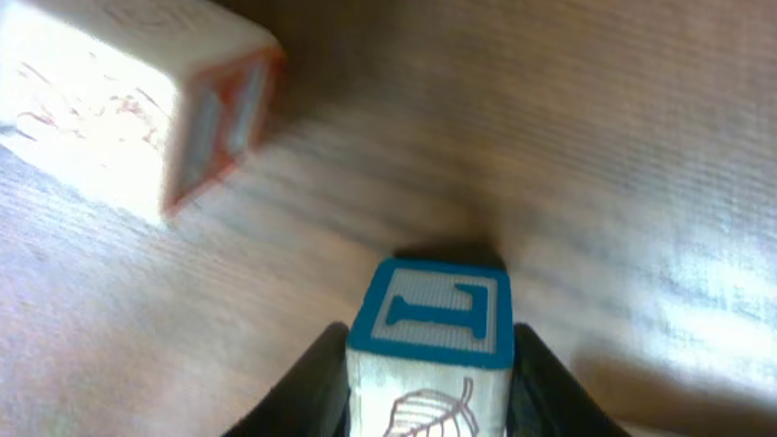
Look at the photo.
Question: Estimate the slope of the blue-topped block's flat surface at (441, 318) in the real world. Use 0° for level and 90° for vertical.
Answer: 86°

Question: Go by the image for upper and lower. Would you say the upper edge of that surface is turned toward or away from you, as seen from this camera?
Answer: away

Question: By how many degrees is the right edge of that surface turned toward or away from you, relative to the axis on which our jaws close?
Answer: away by 2°

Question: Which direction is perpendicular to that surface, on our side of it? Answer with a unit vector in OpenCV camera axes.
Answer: (0.01, -0.90, -0.43)

